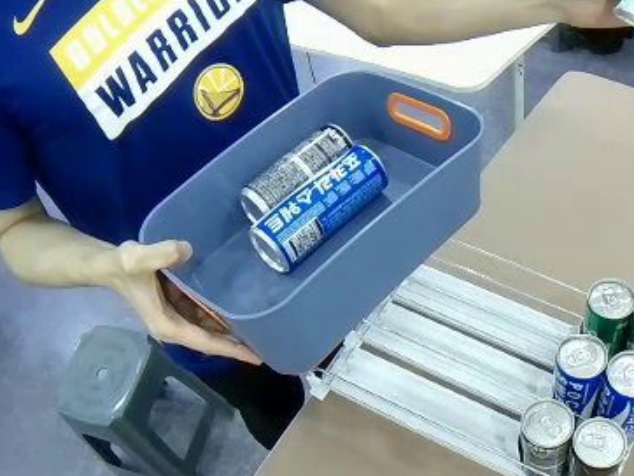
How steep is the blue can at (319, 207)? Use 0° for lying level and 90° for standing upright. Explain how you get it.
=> Ends: left (261, 258); right (378, 159)
Axis, right to left (right, down, forward): x=-0.71, y=0.62, z=-0.32
Up: x=-0.26, y=-0.64, z=-0.72
Result: 1 degree
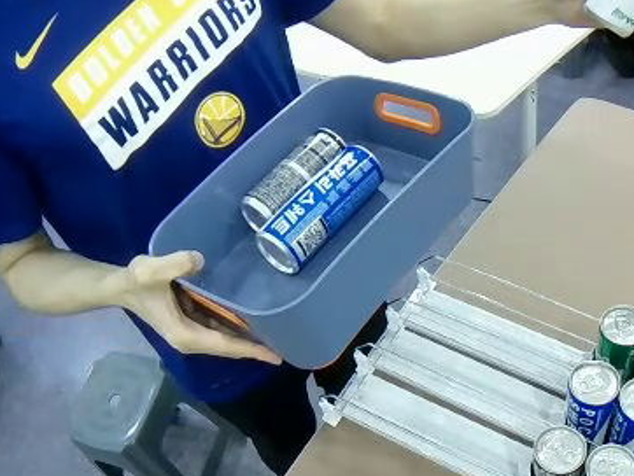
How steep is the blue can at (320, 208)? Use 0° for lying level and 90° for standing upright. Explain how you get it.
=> Ends: lower (269, 262); upper (374, 156)
Axis, upper to lower (right, down, forward): x=-0.64, y=0.68, z=-0.35
Up: x=-0.27, y=-0.67, z=-0.69
Result: 2 degrees
